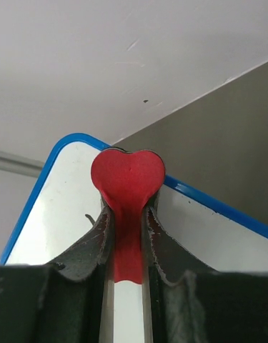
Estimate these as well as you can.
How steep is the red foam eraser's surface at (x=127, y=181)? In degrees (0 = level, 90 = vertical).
64°
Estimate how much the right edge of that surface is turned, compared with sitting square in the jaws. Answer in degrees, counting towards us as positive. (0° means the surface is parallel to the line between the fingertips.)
-4
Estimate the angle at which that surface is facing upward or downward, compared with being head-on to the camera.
down by 5°
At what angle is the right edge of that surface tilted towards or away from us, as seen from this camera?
away by 3°
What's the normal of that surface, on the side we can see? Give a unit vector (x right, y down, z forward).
(0.08, 0.04, -1.00)
